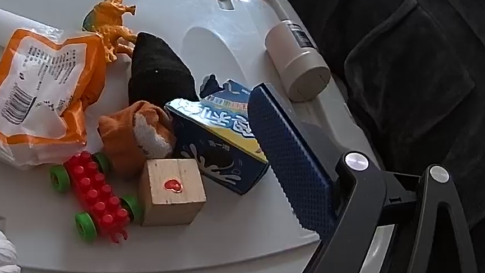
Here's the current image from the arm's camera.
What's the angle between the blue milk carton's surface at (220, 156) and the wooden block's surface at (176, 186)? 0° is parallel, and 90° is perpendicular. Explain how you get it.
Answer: Normal (right, down, forward): x=-0.35, y=0.61, z=-0.71
Other normal: x=0.39, y=-0.59, z=-0.71
Result: 90°
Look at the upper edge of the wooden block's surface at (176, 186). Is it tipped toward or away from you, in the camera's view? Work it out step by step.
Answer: Normal (right, down, forward): x=0.39, y=-0.59, z=-0.71
Result: away from me
